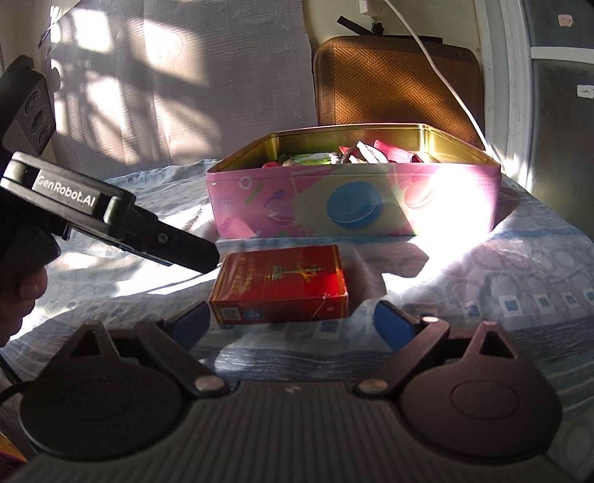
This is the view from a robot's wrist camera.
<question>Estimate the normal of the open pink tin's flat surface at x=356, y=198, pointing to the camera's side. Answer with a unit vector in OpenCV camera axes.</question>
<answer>x=-0.16, y=0.49, z=-0.86</answer>
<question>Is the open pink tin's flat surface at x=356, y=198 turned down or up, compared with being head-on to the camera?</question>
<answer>down</answer>
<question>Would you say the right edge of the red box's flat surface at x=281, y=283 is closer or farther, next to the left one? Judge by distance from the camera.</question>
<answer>closer</answer>
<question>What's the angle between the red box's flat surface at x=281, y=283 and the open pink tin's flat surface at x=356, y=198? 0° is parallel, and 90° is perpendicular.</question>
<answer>85°</answer>
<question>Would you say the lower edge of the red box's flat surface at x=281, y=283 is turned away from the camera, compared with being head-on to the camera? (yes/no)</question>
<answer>no</answer>
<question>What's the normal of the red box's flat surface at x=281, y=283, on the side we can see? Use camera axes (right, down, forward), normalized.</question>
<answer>x=-0.10, y=-0.83, z=-0.55</answer>
